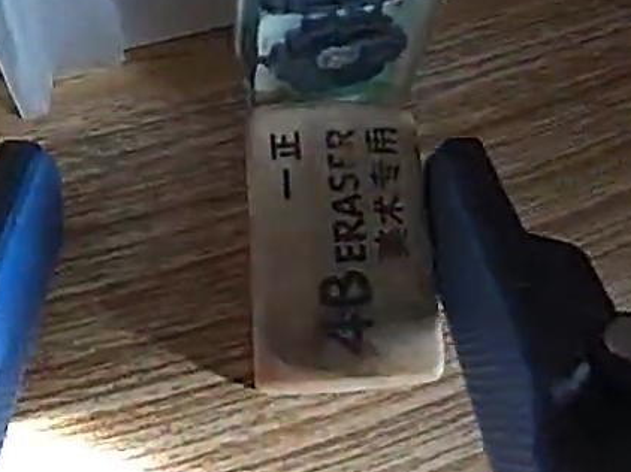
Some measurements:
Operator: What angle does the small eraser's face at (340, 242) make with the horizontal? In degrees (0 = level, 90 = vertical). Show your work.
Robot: Normal (right, down, forward): x=0.03, y=-0.28, z=-0.96
Up: x=0.10, y=-0.31, z=-0.95
Result: 4 degrees.
